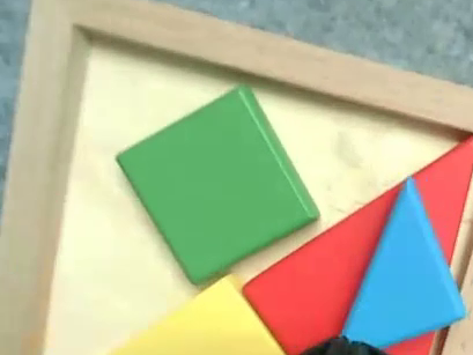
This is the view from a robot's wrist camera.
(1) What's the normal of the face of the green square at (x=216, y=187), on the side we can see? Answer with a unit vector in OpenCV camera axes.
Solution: (-0.26, 0.02, -0.97)
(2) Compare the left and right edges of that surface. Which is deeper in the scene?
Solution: Left.
